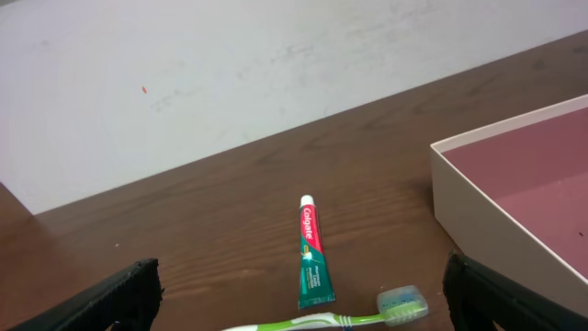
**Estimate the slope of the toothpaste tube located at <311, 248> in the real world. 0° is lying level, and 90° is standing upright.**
7°

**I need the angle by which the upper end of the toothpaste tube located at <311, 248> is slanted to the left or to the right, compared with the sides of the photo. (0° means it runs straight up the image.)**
left by 6°

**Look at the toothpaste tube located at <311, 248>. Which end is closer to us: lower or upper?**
lower

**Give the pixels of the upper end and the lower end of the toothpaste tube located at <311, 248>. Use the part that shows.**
<305, 195> and <317, 306>

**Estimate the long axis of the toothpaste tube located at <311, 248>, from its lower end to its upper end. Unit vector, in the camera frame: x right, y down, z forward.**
x=-0.04, y=-0.62, z=0.78

